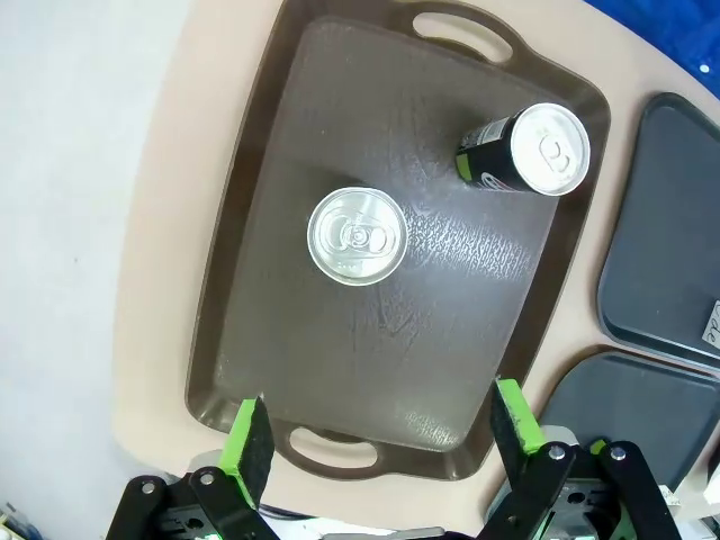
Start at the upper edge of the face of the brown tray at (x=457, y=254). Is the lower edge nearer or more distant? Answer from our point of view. more distant
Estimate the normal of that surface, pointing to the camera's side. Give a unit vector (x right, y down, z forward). x=0.03, y=0.22, z=-0.98
